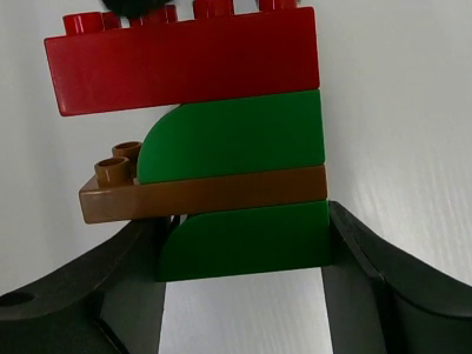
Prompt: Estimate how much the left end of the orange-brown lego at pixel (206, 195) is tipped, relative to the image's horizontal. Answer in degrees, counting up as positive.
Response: -6

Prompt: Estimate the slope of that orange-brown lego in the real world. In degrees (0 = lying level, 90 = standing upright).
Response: 4°

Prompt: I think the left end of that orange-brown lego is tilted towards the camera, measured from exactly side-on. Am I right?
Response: no

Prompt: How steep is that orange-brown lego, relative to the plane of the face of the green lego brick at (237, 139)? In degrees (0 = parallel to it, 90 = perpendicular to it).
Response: 0°

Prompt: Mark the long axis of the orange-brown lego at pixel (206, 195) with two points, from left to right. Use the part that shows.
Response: (80, 208) and (326, 183)

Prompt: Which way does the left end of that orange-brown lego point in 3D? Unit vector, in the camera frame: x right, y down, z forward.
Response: x=-0.99, y=0.10, z=0.08

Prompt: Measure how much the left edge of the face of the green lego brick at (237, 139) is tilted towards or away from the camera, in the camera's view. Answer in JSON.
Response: {"direction": "away", "degrees": 2}

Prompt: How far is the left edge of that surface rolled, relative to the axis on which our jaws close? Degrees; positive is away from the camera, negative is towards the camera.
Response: 1

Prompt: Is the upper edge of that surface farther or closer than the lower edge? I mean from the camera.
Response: closer

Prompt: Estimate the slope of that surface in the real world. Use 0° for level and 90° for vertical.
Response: 19°

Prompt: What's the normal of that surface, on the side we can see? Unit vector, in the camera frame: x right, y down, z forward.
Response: x=-0.04, y=0.32, z=-0.95

